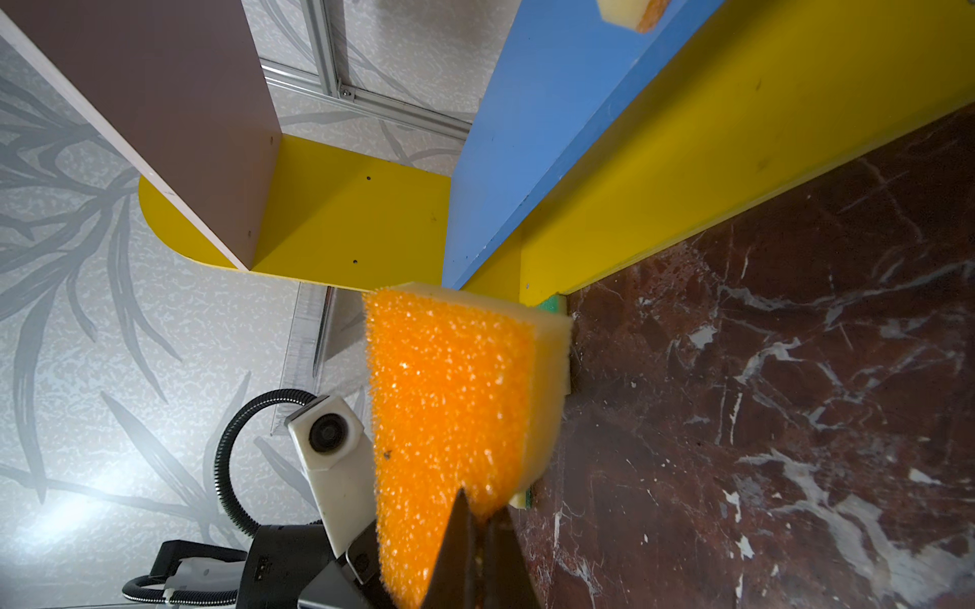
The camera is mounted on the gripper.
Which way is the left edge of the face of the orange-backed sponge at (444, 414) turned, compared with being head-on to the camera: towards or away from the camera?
away from the camera
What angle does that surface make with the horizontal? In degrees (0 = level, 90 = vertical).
36°
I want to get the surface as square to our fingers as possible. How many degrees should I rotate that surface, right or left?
turn it 43° right
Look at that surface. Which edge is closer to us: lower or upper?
the upper edge
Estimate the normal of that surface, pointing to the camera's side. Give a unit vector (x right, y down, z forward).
(-0.63, 0.12, -0.77)
